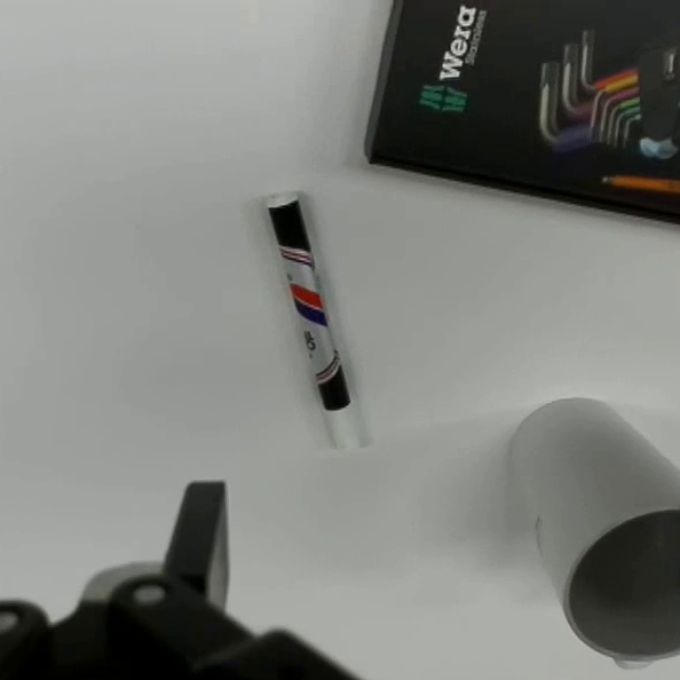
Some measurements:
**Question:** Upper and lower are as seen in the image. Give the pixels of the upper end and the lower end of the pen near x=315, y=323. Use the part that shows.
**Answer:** x=280, y=193 and x=348, y=449

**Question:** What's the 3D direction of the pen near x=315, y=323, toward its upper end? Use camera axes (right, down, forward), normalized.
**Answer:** x=-0.23, y=-0.91, z=-0.35

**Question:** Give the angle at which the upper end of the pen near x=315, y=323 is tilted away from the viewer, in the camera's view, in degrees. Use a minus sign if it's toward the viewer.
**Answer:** -19

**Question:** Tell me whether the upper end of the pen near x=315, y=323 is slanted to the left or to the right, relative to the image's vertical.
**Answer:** left

